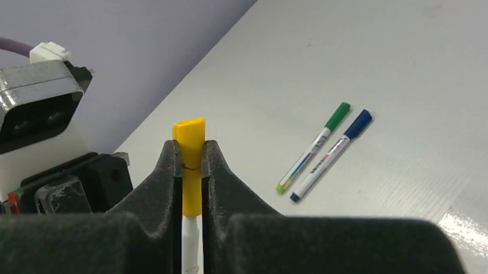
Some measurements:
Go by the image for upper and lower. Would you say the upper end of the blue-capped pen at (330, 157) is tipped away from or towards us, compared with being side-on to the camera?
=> away from us
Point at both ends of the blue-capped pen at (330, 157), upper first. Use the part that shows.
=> (370, 112) and (292, 200)
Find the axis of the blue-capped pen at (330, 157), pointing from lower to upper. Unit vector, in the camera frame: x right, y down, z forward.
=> (0.68, -0.72, 0.14)
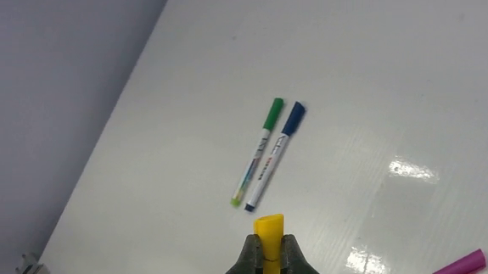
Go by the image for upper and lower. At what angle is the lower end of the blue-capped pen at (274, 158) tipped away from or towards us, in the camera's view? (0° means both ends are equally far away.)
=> 9° towards us
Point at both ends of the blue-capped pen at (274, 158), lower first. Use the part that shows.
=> (248, 210) and (301, 104)
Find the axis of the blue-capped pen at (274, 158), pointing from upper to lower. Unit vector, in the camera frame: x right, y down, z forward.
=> (-0.45, 0.88, -0.16)
